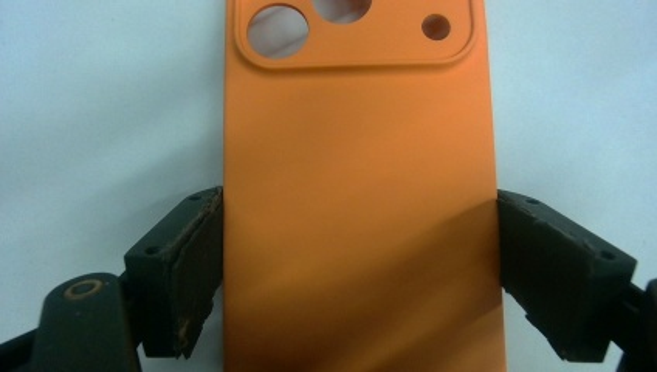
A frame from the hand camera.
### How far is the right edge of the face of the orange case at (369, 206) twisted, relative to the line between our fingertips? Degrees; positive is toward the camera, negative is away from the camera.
0

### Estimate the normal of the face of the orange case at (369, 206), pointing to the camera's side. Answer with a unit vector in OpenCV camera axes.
(0.01, -0.04, -1.00)

